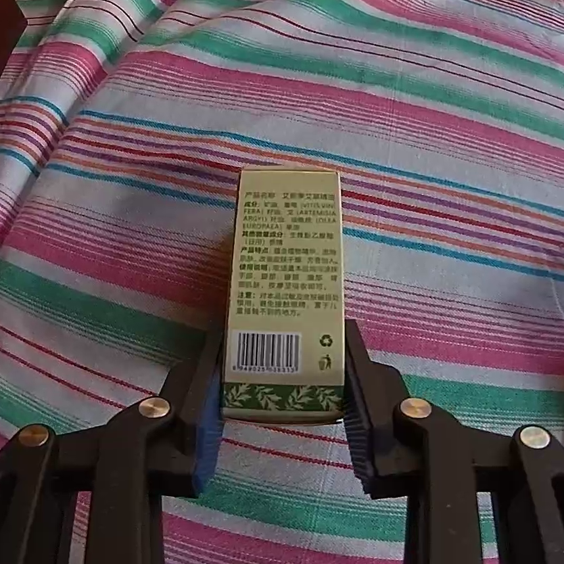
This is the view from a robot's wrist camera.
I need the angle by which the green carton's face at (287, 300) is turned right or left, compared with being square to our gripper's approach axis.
Left by 2°.
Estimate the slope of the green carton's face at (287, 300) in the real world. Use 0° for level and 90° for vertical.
3°.
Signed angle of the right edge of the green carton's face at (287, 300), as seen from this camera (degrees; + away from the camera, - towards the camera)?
-1
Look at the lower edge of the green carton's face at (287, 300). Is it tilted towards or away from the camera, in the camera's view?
Towards.
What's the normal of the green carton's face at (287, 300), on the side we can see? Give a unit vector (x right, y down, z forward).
x=-0.03, y=-0.25, z=-0.97
